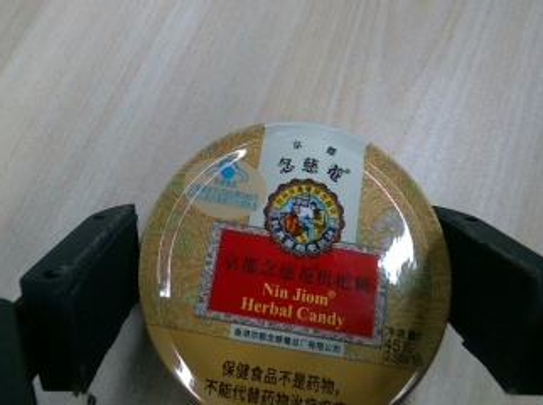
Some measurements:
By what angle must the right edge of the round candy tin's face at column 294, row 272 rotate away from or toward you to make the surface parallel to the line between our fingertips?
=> turn it toward me by 1°
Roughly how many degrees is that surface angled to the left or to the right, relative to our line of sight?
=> right by 9°
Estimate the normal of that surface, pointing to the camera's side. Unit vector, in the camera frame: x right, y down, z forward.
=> x=0.09, y=-0.21, z=-0.97
